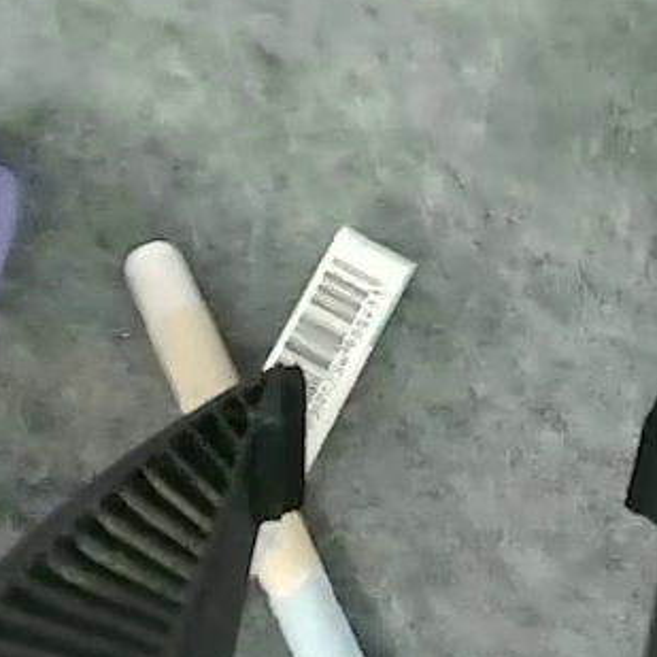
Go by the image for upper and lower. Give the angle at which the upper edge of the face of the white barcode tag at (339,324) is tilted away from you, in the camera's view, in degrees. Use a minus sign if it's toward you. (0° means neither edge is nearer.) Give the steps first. Normal (right, down, forward): [-0.11, -0.05, -0.99]
Result: 3
